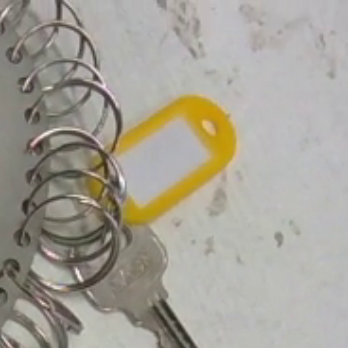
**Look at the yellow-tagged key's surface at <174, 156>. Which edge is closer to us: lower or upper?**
lower

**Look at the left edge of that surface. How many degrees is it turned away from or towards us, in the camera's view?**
35° towards

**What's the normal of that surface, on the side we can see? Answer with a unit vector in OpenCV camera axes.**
x=0.52, y=-0.40, z=-0.75

